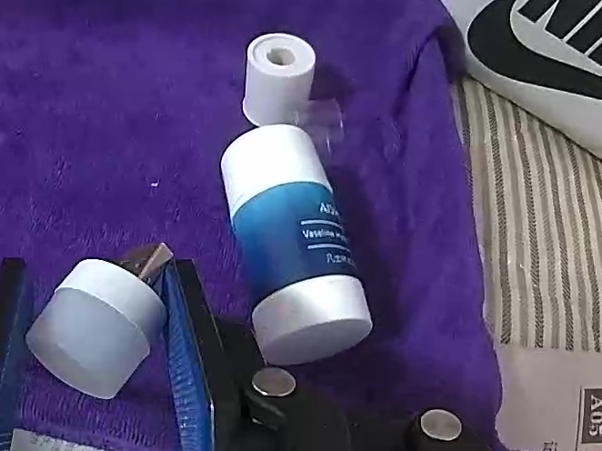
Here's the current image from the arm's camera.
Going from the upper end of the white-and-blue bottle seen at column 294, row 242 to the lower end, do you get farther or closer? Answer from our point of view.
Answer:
Closer.
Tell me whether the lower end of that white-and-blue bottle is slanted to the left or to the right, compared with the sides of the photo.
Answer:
To the right.
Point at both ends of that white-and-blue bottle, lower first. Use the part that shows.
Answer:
column 323, row 358 and column 260, row 127
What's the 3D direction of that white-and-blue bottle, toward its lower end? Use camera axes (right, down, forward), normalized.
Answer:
[0.26, 0.83, -0.49]
